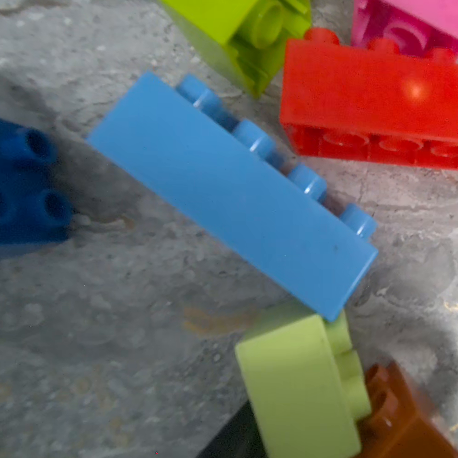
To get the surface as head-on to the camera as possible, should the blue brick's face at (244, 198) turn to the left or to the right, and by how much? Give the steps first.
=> Normal (right, down, forward): x=-0.30, y=0.01, z=-0.95
Result: Turn it 15° to the right
